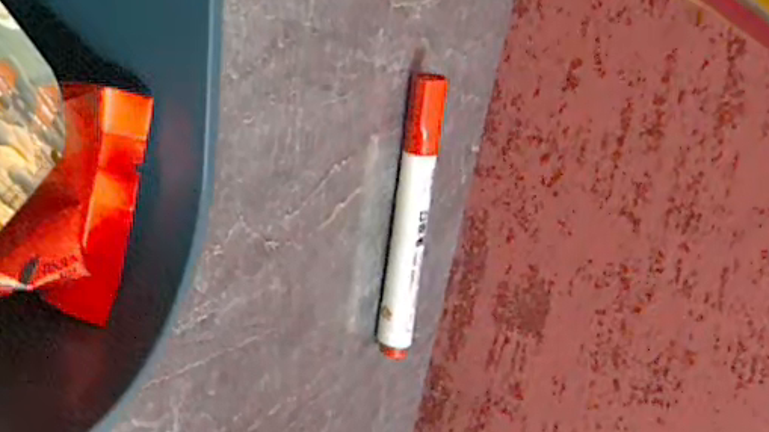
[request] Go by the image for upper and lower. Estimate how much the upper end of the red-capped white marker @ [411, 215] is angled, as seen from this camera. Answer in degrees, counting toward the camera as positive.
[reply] 18
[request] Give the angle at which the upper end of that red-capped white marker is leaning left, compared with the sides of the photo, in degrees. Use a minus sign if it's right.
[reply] -8
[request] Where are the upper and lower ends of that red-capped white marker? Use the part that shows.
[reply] [431, 74] and [391, 357]
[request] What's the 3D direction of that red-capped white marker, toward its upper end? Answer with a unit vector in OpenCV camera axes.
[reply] [0.15, -0.94, -0.30]
